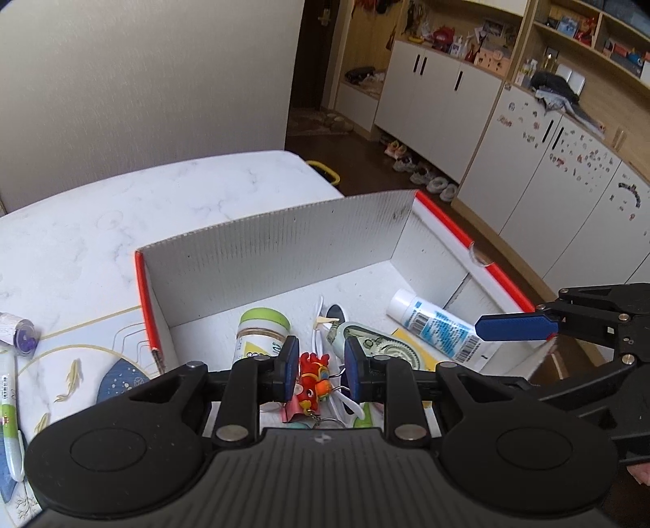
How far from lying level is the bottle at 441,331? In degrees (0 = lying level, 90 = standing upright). 1°
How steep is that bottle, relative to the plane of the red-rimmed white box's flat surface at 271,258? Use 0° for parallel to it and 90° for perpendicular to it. 66°
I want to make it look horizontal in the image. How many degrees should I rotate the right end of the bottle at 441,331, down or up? turn it 34° up
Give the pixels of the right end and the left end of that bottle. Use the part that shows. 488,363 and 392,298
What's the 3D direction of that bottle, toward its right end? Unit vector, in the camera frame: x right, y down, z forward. x=0.79, y=0.53, z=-0.31
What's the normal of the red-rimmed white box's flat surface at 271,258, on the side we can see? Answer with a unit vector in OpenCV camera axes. x=0.49, y=0.65, z=-0.58
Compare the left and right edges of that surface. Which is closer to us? left
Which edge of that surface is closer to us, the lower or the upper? upper
